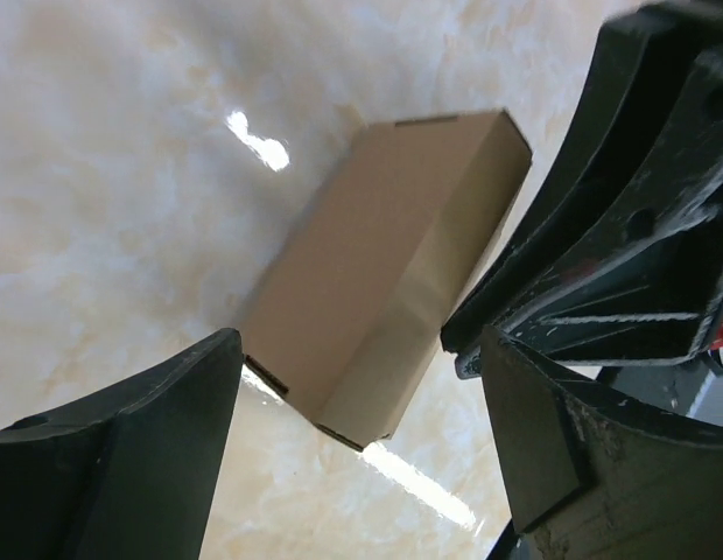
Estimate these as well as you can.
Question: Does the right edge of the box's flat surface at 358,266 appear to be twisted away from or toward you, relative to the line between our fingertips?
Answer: toward me

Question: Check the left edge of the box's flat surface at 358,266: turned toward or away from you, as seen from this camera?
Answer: away from me

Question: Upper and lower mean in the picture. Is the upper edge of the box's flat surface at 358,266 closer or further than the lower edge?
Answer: further

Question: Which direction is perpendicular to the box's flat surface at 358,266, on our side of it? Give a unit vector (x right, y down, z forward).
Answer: (-0.62, -0.52, -0.59)

